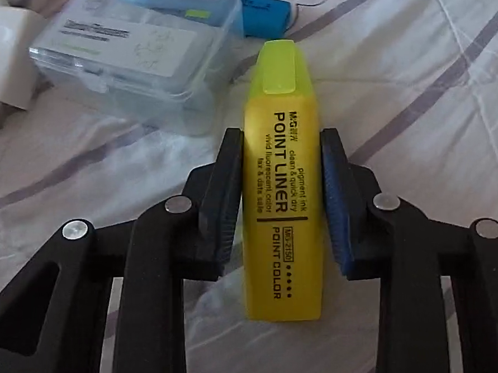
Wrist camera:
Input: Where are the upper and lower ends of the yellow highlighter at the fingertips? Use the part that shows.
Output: (280, 40) and (283, 321)
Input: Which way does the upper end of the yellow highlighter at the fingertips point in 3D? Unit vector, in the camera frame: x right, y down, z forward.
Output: x=0.03, y=-0.98, z=0.21
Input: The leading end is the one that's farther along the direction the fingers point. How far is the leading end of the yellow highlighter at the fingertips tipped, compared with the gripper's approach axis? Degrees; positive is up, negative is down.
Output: 41
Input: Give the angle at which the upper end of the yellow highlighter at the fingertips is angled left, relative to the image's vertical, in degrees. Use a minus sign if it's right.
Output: 1
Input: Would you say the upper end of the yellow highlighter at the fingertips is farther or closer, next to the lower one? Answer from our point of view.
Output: Farther.
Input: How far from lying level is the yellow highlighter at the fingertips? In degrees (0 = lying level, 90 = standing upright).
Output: 9 degrees.
